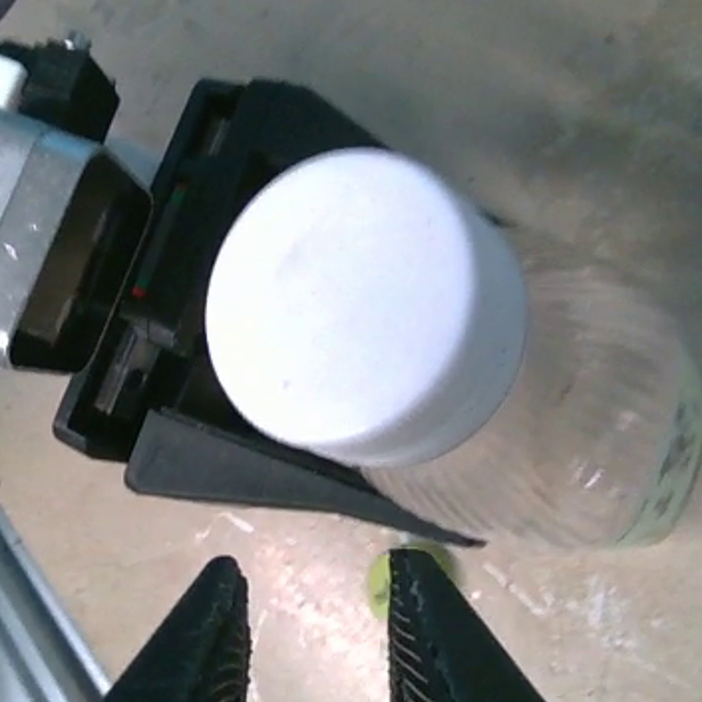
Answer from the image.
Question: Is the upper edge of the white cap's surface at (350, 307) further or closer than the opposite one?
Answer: Further

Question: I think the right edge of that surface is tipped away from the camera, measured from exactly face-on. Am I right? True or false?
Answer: False

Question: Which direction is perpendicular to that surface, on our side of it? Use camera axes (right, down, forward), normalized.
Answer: x=-0.32, y=-0.11, z=-0.94

